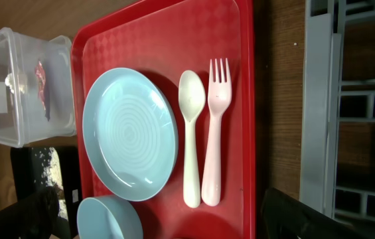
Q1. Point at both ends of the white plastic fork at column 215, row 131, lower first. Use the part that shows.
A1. column 208, row 205 and column 223, row 58

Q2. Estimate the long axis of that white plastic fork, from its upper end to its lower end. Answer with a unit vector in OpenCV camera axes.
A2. [-0.08, 0.98, 0.16]

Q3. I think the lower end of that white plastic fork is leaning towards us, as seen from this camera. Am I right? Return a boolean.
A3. false

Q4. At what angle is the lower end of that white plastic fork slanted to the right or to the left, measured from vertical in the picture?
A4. to the left by 6°

